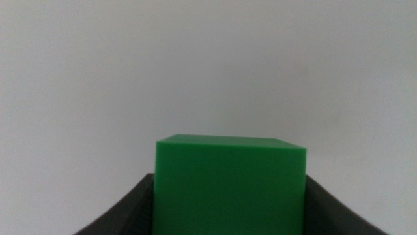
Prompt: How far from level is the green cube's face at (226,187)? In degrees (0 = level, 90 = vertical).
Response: 3°

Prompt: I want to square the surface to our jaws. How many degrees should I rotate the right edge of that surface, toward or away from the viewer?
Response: 0°

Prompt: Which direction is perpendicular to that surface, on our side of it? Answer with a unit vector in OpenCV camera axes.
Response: (0.00, -0.06, -1.00)

